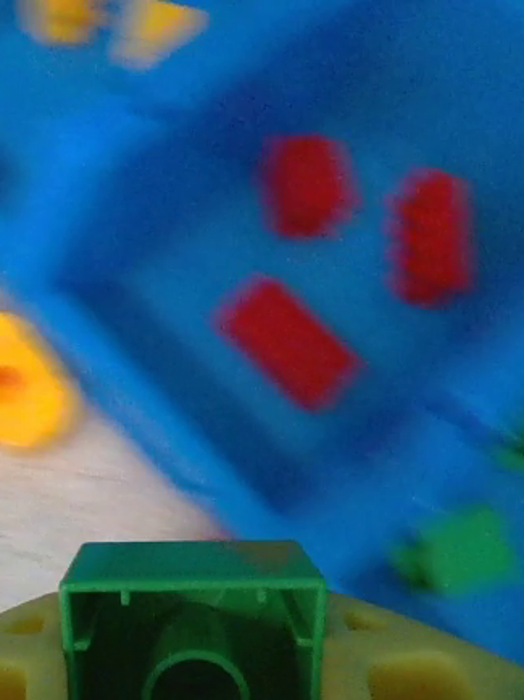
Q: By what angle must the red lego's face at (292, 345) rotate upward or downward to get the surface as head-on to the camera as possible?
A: Turn it down by 14°.
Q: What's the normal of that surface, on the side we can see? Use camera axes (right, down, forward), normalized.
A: (0.18, -0.23, -0.96)
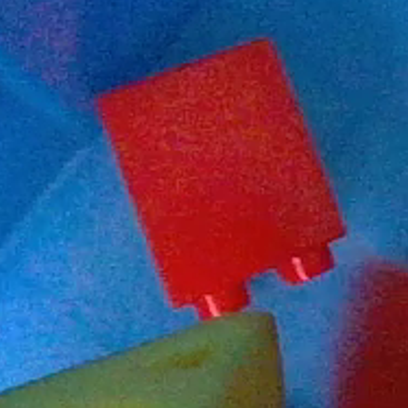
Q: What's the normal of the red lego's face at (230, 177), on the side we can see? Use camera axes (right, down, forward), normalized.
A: (-0.01, -0.09, -1.00)
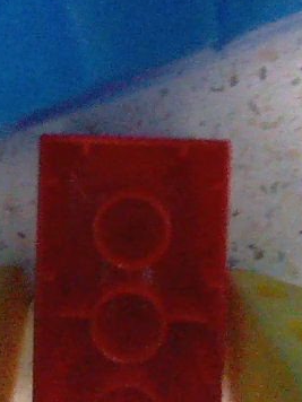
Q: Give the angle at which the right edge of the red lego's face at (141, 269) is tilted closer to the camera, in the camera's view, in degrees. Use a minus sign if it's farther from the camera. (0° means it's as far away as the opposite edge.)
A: -2
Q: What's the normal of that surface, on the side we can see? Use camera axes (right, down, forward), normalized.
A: (0.06, 0.18, -0.98)
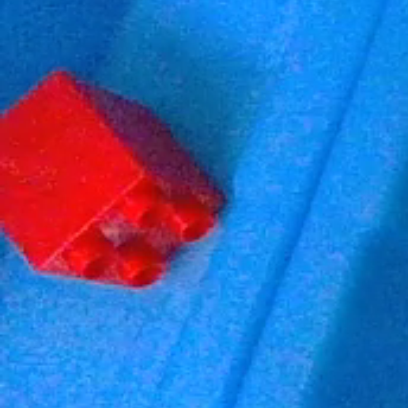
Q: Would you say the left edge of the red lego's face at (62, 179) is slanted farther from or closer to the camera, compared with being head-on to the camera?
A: Farther.
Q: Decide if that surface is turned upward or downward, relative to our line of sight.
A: Up.
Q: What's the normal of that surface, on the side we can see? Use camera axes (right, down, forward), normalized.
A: (-0.48, -0.22, -0.85)
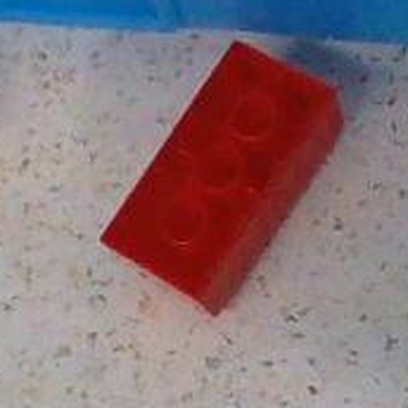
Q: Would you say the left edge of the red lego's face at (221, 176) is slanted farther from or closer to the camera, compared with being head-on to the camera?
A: Farther.
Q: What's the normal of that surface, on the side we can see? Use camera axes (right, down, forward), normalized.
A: (-0.28, -0.34, -0.90)
